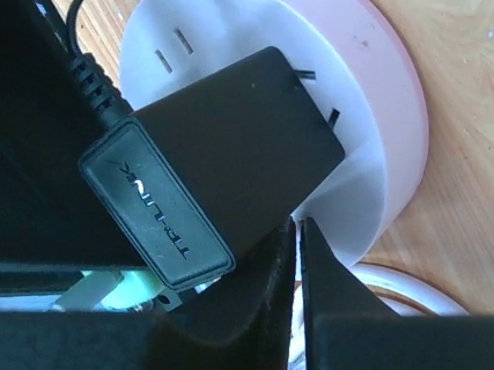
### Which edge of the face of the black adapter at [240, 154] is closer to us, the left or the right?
left

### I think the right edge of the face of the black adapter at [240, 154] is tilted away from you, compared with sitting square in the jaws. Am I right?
yes

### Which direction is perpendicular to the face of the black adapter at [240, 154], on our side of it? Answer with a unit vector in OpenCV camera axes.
[0.57, -0.30, -0.76]

